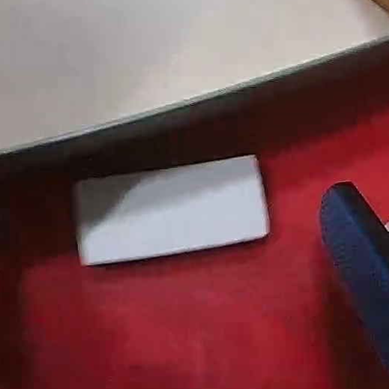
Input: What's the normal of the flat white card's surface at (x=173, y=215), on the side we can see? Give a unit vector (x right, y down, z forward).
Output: (0.09, -0.10, -0.99)
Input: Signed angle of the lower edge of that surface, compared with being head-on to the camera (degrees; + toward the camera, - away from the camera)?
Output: 3
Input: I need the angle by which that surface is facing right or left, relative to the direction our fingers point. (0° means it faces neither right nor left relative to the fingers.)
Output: Right by 1°.
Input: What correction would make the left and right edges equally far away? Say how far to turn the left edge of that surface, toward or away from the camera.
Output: Turn it away from the camera by 3°.
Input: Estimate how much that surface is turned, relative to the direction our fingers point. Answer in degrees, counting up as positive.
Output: 37
